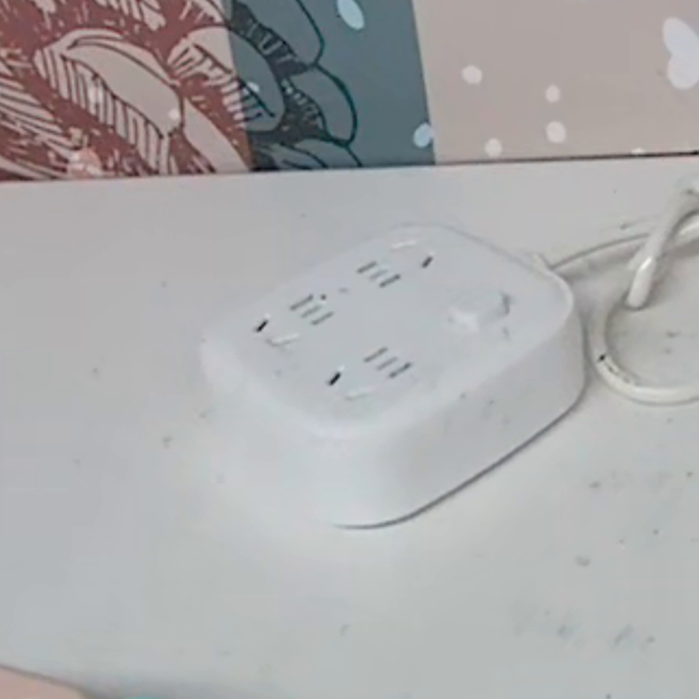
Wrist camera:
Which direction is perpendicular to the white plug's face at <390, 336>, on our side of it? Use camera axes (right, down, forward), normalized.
x=-0.21, y=-0.83, z=-0.52
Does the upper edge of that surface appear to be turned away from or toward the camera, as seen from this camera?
Away from the camera.
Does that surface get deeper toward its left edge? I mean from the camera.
Yes.
